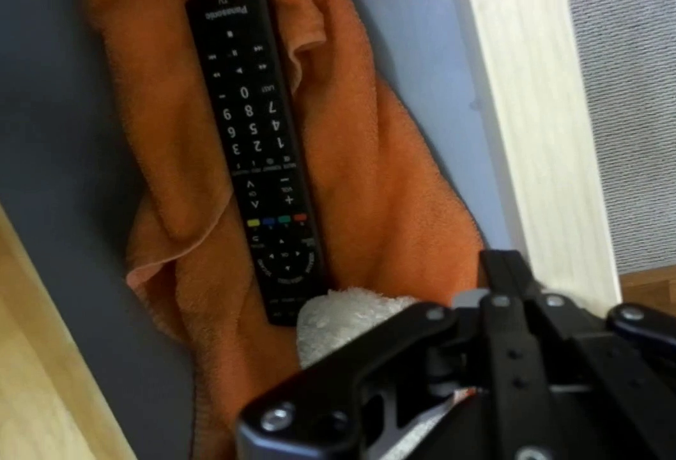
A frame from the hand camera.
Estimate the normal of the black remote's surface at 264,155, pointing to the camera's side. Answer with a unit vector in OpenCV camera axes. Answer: x=-0.28, y=0.27, z=-0.92
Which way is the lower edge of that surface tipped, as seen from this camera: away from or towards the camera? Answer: away
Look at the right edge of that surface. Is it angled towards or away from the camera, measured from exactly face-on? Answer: towards
